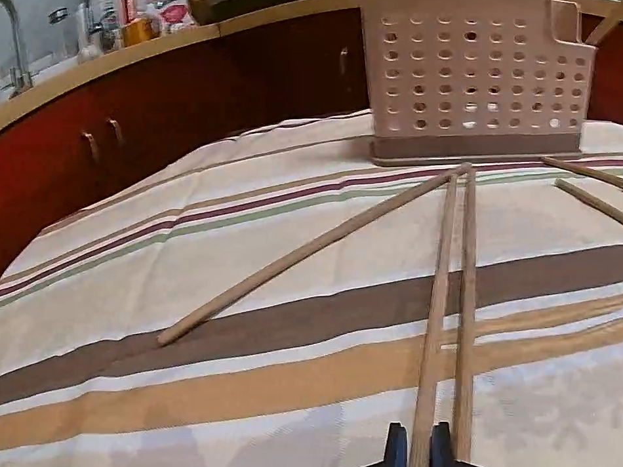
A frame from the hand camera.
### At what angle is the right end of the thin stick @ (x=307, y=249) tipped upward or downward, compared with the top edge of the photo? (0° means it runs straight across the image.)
30° up

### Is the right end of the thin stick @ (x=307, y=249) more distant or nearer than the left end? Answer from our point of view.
more distant

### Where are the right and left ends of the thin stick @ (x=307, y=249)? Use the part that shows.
(x=465, y=169) and (x=158, y=344)

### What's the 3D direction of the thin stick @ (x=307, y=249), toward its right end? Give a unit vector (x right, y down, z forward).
[0.78, -0.42, 0.47]

